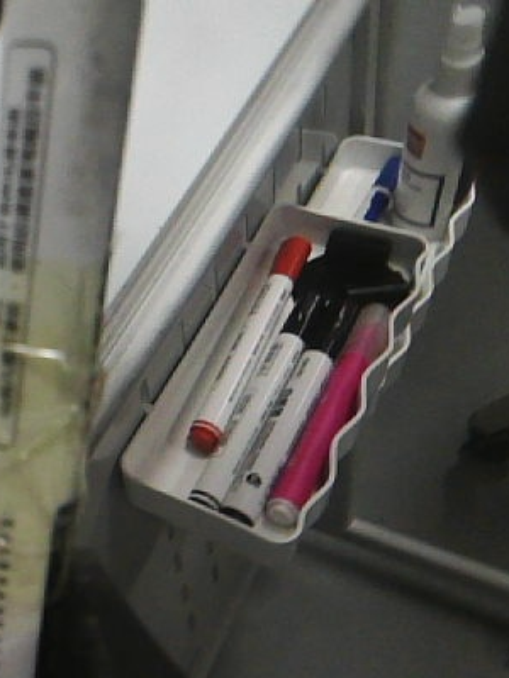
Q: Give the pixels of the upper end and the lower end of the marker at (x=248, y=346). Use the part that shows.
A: (x=302, y=237) and (x=197, y=450)
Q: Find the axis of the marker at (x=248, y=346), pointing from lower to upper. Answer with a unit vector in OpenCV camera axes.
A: [0.33, -0.70, 0.63]
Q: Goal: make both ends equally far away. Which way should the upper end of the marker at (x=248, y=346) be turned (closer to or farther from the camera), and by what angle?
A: turn it closer to the camera by 39 deg
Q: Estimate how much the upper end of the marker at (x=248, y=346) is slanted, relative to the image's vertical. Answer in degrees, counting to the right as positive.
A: 26
